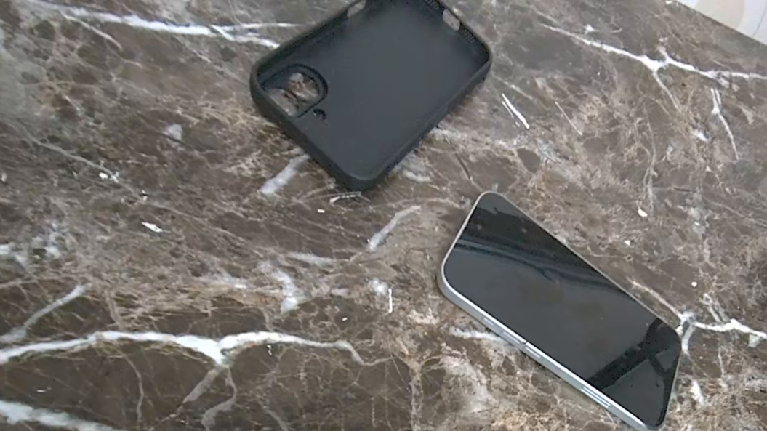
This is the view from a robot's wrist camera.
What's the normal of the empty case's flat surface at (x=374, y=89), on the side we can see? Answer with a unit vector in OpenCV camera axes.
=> (0.22, -0.63, -0.74)
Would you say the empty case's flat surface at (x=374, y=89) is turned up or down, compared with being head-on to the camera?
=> up
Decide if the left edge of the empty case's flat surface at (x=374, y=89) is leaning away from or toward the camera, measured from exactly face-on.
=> toward the camera
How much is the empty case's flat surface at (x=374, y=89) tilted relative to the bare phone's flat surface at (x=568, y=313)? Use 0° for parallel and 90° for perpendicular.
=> 2 degrees
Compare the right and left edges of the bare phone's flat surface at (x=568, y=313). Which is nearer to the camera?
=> the left edge
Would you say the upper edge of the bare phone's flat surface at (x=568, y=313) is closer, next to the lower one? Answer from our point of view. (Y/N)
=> N
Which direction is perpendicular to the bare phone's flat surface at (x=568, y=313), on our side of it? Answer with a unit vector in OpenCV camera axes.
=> (0.24, -0.61, -0.75)
